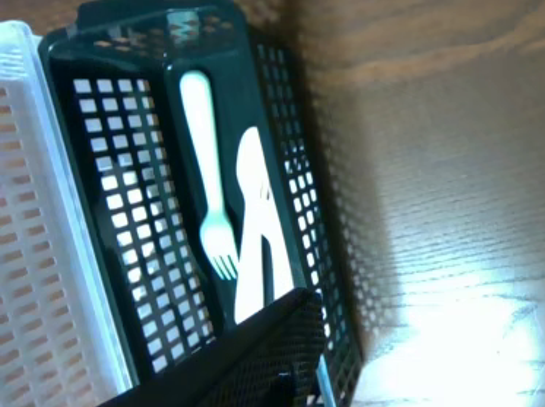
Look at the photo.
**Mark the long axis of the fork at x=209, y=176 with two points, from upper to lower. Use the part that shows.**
x=195, y=71 and x=225, y=280

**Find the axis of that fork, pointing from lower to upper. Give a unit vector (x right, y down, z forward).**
(-0.14, -0.98, -0.15)

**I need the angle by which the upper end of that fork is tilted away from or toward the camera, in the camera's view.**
toward by 5°

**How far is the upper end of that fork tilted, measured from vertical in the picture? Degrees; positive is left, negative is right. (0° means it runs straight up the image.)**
8

